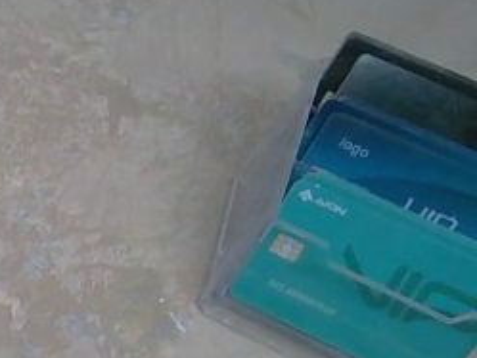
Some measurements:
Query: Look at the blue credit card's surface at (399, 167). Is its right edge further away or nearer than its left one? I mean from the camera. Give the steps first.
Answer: Normal (right, down, forward): [0.19, 0.08, -0.98]
Result: Further away.
